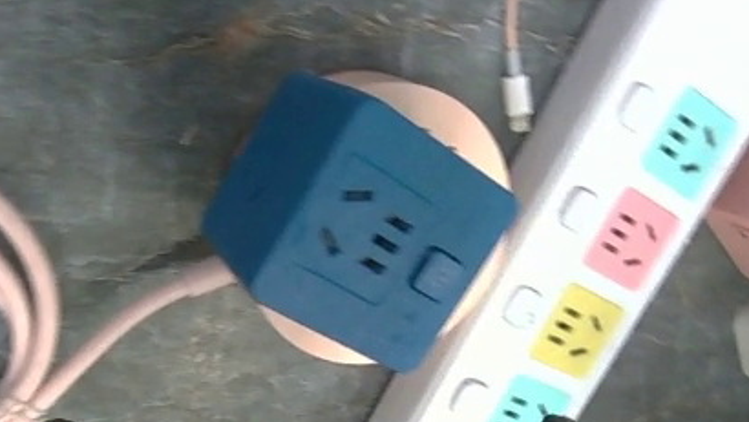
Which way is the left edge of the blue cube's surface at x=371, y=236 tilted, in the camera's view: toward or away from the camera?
Toward the camera.
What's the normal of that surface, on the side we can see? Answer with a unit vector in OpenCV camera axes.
x=0.41, y=0.24, z=-0.88
